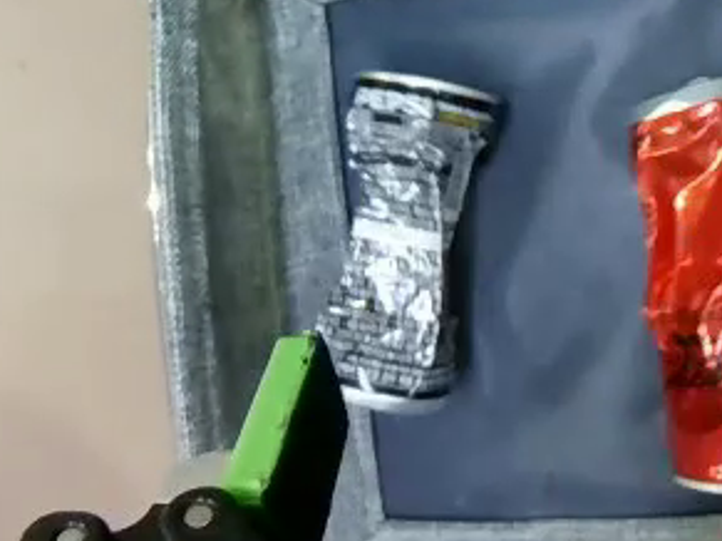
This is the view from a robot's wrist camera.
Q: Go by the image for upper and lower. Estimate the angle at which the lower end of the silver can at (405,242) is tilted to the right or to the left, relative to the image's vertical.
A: To the left by 8°.
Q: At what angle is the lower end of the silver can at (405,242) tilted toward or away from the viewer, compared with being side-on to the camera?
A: Away from the viewer by 1°.
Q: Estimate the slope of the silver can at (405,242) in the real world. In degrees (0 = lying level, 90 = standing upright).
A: 2°.
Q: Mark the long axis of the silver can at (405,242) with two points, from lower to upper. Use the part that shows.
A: (381,409) and (430,76)
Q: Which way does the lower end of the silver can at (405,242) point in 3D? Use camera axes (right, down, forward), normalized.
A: [-0.15, 0.99, 0.05]
